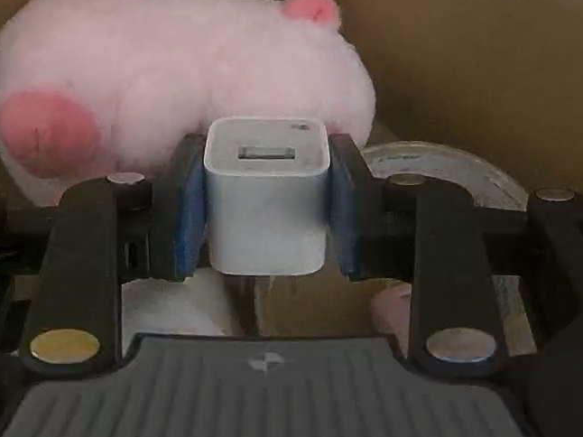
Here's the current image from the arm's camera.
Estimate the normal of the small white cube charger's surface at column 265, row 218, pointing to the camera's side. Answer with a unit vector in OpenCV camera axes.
x=0.05, y=0.45, z=-0.89
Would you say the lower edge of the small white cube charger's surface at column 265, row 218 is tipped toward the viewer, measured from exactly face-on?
no
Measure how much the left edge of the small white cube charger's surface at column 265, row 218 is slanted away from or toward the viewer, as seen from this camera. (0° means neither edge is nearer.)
toward by 1°
